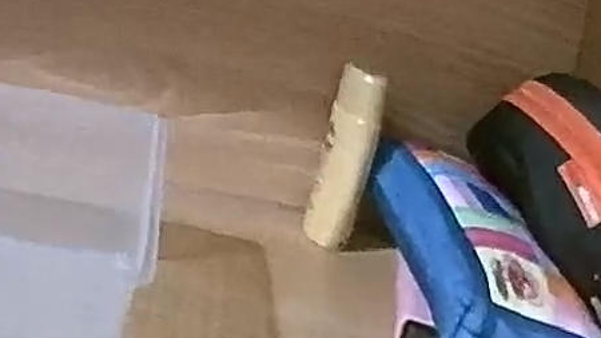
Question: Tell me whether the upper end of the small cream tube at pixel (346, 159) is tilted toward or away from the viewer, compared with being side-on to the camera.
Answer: toward

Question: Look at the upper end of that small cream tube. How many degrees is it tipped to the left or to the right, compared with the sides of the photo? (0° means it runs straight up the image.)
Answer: 13 degrees right

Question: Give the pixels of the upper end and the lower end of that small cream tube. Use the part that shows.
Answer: (366, 67) and (323, 250)

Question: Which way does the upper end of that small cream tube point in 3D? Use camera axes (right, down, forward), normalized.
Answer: [0.23, -0.92, -0.31]

